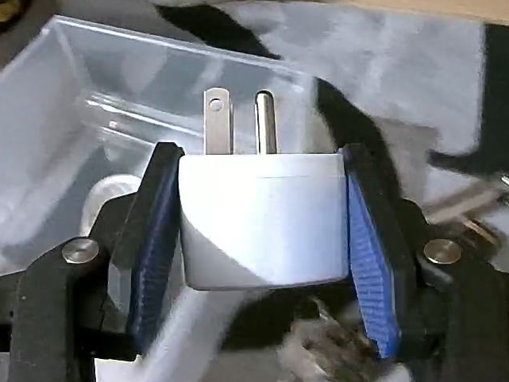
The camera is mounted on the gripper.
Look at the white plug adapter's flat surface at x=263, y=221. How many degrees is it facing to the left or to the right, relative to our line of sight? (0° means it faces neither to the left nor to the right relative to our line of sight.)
2 degrees right

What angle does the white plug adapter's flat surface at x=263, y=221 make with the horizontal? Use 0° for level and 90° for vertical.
39 degrees

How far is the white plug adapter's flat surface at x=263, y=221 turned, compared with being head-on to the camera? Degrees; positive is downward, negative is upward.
8

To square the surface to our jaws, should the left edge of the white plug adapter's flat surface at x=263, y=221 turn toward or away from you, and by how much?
Turn it 1 degree away from me

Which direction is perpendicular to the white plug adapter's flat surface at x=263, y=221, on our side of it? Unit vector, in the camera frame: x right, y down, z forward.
[0.01, 0.07, -1.00]

